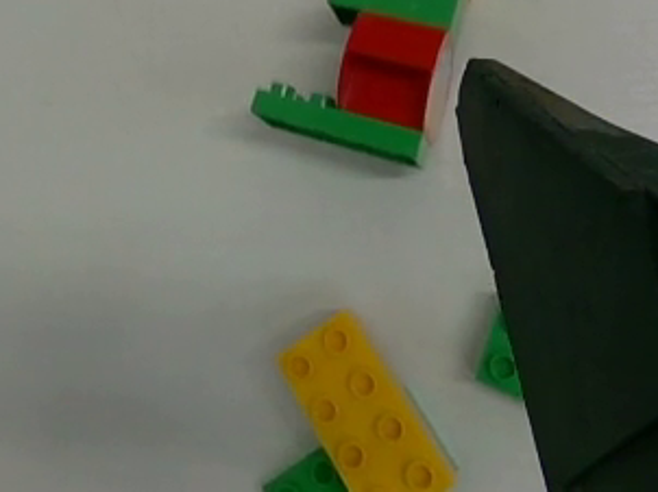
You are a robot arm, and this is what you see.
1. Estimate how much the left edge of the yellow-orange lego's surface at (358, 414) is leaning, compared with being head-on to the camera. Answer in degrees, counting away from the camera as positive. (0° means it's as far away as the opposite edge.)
6
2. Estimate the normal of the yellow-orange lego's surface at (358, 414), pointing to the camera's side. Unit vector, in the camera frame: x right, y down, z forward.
x=-0.14, y=-0.09, z=-0.99
